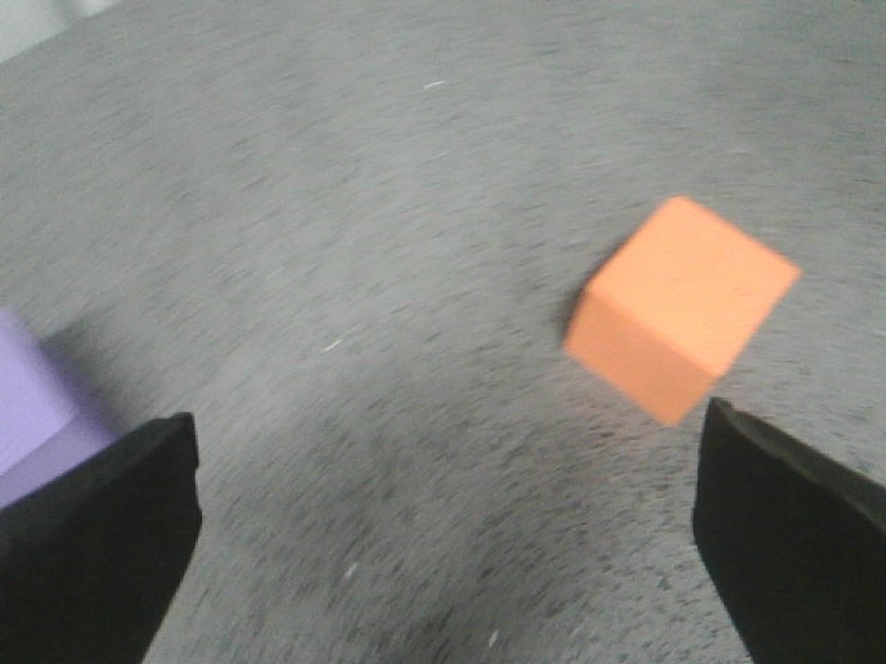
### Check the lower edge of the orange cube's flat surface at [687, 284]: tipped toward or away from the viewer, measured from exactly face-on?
Toward the viewer.

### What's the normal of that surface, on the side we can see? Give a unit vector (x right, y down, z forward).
(-0.02, -0.43, -0.90)

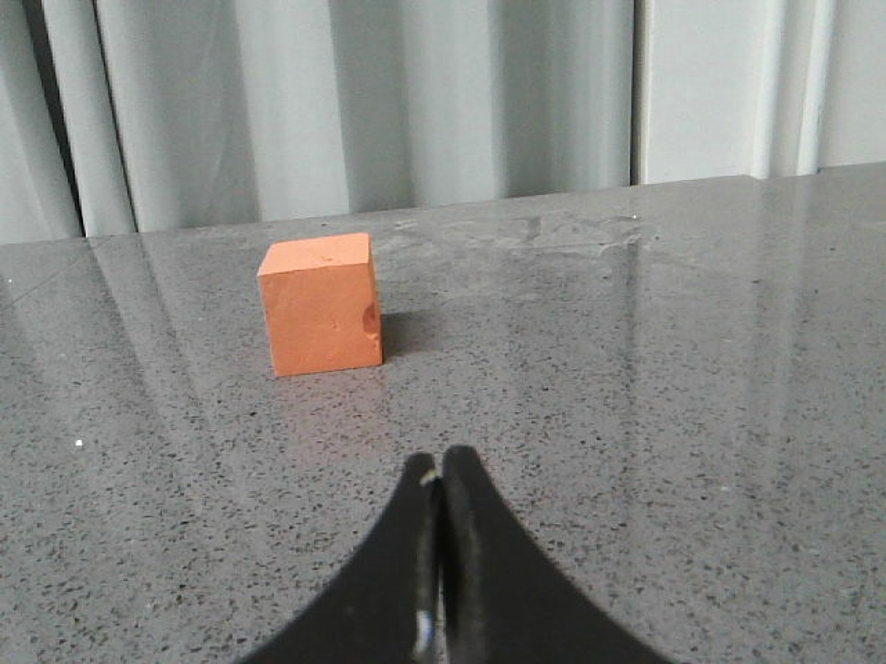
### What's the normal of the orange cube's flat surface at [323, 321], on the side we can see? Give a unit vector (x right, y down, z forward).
(0.10, 0.39, -0.91)

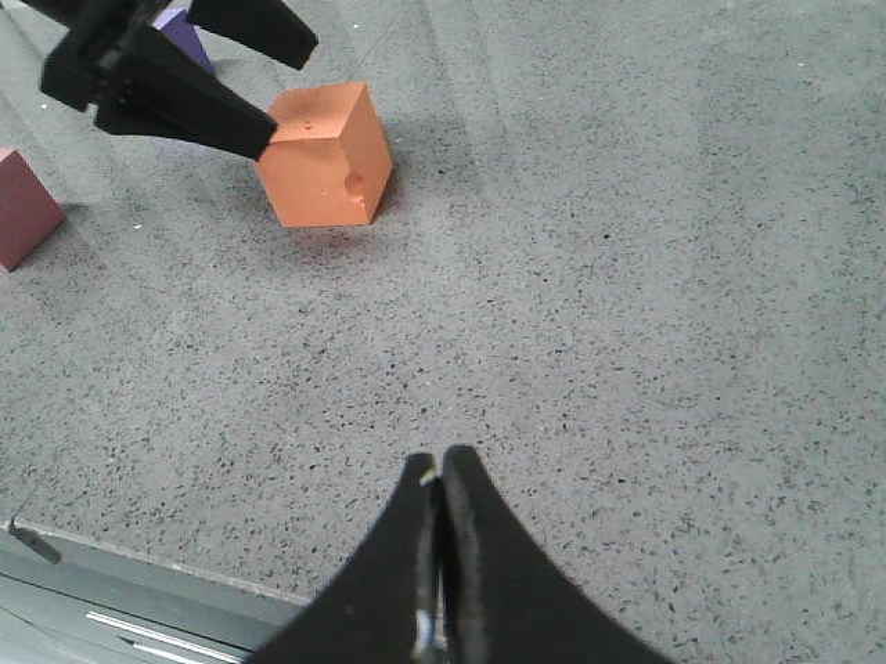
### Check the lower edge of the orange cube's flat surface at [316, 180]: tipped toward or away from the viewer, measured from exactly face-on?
Away from the viewer.

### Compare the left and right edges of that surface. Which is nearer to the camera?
The right edge.

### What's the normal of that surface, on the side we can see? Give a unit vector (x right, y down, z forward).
(-0.19, 0.75, -0.64)

